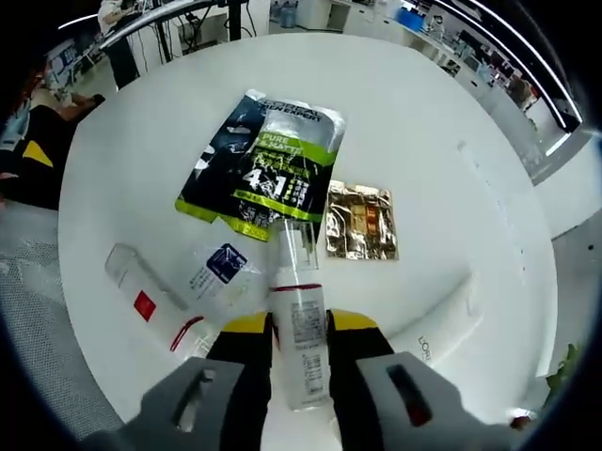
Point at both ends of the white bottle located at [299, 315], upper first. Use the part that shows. [290, 219] and [309, 409]
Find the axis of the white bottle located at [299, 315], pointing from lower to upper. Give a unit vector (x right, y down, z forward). [-0.09, -0.93, 0.35]
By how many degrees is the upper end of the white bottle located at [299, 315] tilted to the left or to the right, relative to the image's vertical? left by 6 deg
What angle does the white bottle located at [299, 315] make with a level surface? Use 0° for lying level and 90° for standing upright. 2 deg
